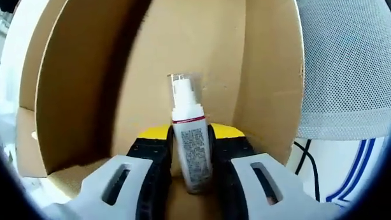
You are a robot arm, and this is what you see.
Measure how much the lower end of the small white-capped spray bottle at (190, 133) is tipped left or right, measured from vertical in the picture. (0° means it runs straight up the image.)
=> Right by 9 deg
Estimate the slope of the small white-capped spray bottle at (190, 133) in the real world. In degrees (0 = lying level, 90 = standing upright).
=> 9 deg
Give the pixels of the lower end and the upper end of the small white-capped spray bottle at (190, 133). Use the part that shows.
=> (200, 192) and (181, 73)
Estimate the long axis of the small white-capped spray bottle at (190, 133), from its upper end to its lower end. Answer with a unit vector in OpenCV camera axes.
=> x=0.15, y=0.99, z=-0.02
